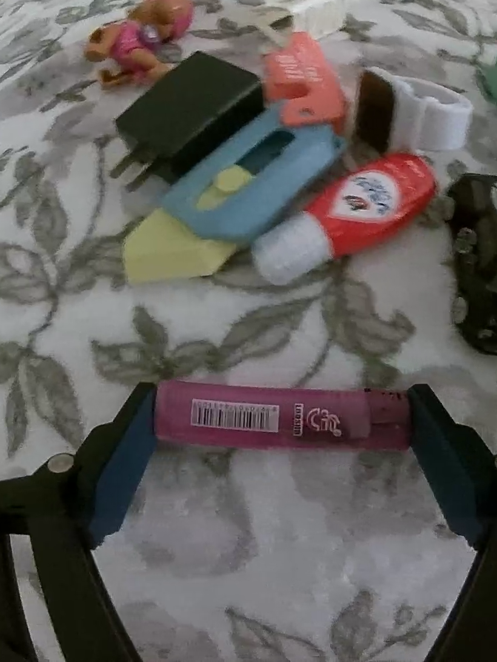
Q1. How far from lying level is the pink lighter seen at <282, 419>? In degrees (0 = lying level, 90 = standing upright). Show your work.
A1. Ends: right <410, 417>; left <154, 411>
Axis, left to right (right, down, forward): [1.00, 0.03, -0.09]
Up: [-0.10, -0.20, -0.97]
Result: 1 degree

